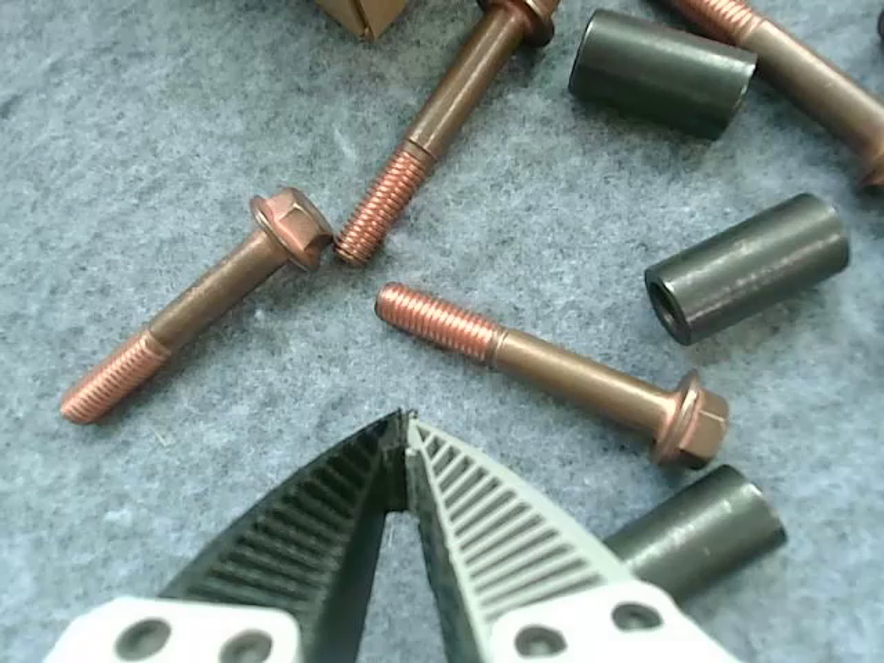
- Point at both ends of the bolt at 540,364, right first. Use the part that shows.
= 722,440 and 377,295
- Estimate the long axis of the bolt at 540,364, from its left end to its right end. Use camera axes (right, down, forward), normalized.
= (0.89, 0.38, -0.27)
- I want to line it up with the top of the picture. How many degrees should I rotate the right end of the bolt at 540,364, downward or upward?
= turn it 23° up
